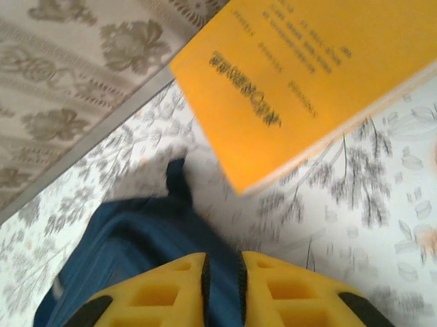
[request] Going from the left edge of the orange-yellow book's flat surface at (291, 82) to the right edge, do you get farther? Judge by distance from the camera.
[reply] No
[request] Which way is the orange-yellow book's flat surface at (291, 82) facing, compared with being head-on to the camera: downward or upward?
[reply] Up
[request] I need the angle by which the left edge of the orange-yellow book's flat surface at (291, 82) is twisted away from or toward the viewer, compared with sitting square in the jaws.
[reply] 29° away
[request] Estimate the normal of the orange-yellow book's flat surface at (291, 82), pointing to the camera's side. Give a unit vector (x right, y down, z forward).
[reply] [-0.50, -0.13, -0.86]
